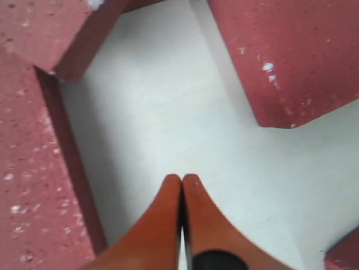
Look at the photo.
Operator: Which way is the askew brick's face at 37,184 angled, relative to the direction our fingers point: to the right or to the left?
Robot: To the right
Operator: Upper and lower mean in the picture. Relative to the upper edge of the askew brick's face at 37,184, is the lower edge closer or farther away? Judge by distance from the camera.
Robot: Farther away
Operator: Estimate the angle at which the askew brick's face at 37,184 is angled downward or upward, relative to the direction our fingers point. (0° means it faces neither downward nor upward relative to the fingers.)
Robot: Upward by 19°
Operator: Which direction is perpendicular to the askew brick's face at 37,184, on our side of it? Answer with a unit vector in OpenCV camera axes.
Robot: x=0.19, y=0.07, z=-0.98
